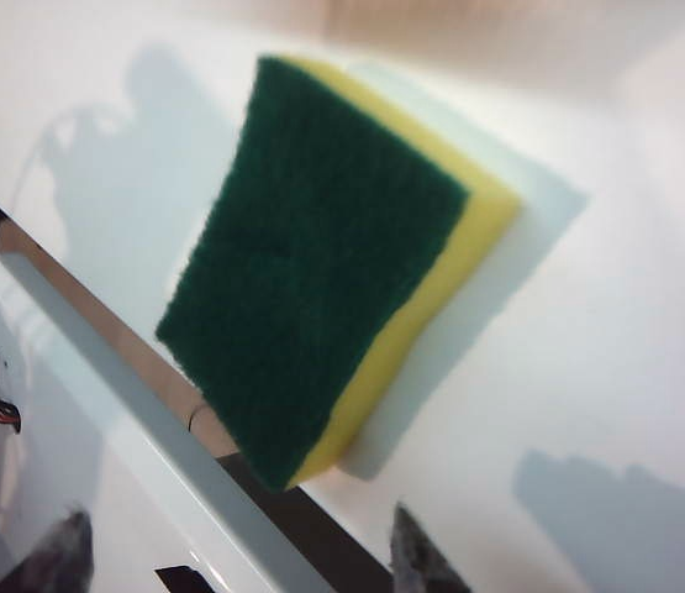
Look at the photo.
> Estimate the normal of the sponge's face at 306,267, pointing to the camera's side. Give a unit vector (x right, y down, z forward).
(-0.62, 0.11, -0.78)
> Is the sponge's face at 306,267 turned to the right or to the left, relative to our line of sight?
Left.
